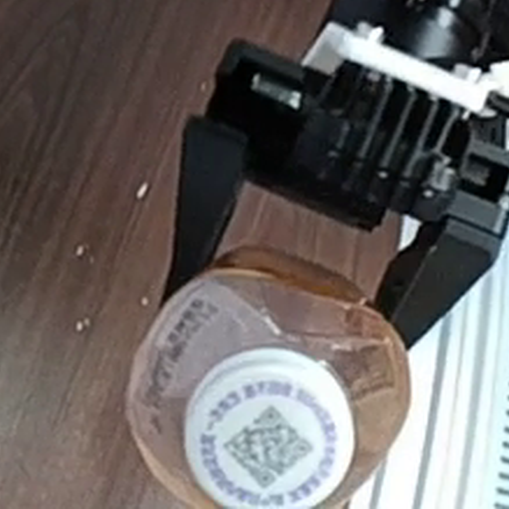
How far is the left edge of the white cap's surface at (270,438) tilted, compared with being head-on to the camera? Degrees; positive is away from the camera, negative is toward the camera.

1

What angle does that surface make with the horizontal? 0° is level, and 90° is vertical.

31°.

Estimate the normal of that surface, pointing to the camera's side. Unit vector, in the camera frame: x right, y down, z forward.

x=-0.04, y=-0.02, z=-1.00

